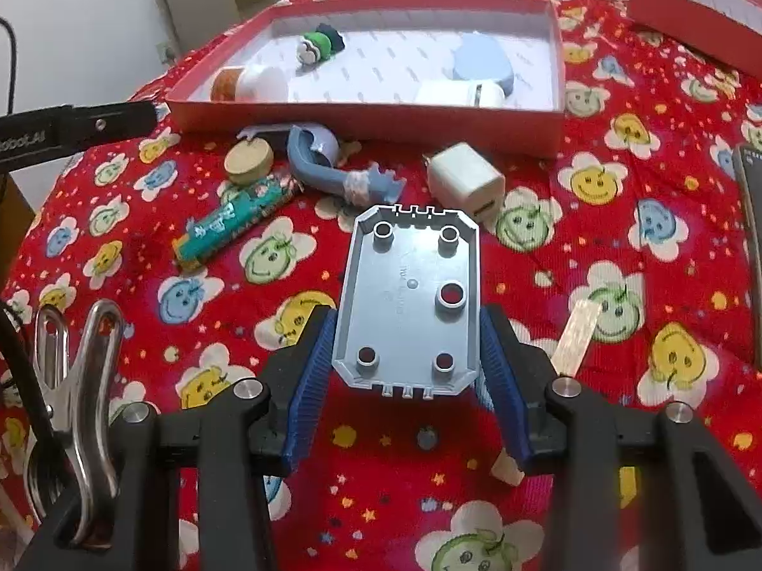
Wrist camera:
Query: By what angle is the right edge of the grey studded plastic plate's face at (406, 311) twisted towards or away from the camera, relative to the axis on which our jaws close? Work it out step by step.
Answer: Normal (right, down, forward): (-0.07, -0.43, -0.90)
Line between the fingertips: (1.00, 0.01, -0.07)
Result: Towards the camera by 1 degree
